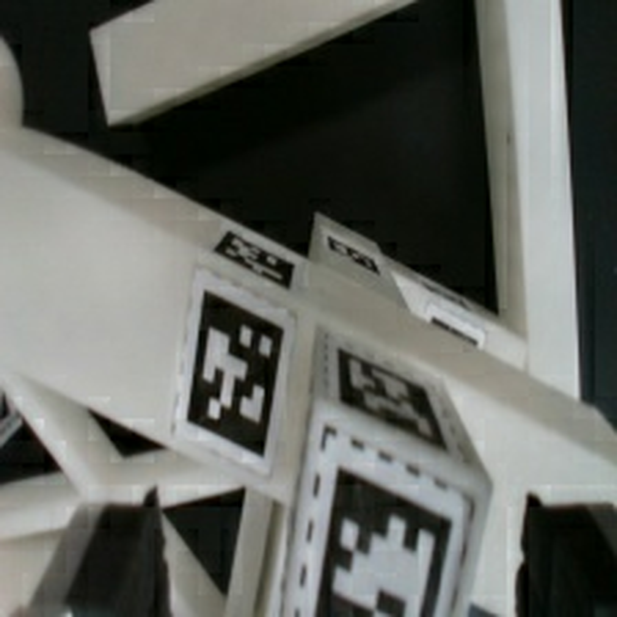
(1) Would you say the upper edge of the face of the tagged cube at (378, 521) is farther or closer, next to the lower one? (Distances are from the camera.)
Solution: closer
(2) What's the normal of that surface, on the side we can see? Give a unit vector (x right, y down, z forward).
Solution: (-0.03, 0.23, -0.97)
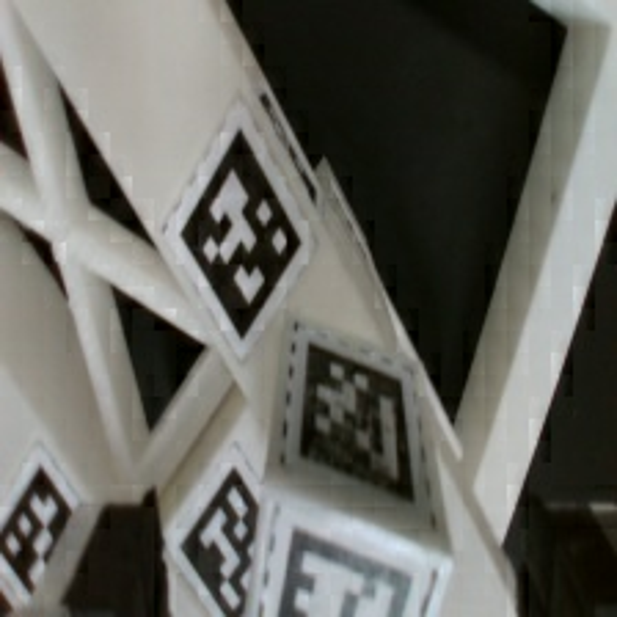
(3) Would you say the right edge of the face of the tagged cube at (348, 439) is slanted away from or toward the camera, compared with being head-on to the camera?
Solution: away
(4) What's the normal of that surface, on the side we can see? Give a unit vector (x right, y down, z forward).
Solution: (0.19, -0.84, -0.50)
